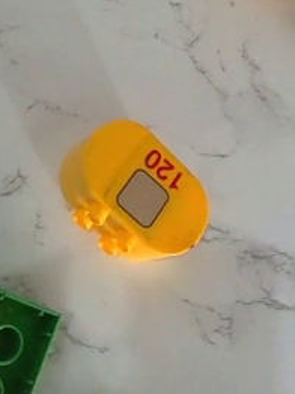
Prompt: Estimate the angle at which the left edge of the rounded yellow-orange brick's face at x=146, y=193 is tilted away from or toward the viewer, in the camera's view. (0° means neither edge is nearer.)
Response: 24 degrees toward

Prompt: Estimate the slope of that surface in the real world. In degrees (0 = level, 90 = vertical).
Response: 1 degree

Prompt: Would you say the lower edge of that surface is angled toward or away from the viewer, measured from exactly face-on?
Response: Toward

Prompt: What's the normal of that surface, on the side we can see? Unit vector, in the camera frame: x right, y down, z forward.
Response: x=0.41, y=-0.16, z=-0.90

